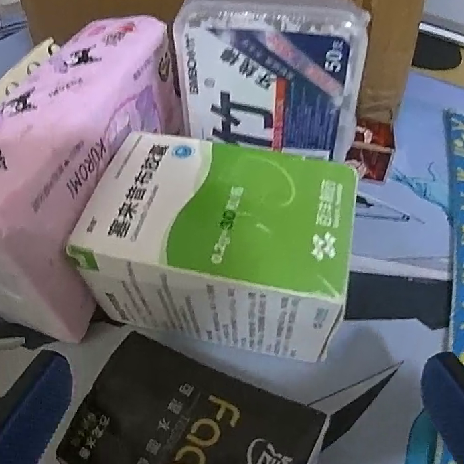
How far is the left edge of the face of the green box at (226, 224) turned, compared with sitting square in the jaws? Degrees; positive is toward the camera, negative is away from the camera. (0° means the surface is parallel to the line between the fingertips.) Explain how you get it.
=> Normal (right, down, forward): (-0.04, -0.57, -0.82)
Line between the fingertips: (1.00, 0.00, -0.03)
Result: -1
